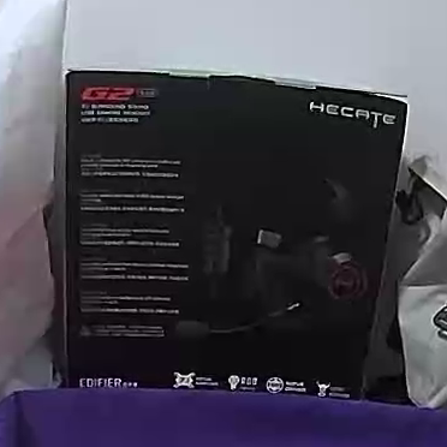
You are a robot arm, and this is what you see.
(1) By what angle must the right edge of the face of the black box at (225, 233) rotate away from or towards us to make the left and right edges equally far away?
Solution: Turn it towards us by 7 degrees
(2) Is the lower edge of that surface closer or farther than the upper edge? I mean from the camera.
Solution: Farther
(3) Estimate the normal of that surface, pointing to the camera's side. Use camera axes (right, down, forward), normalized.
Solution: (0.11, 0.17, -0.98)
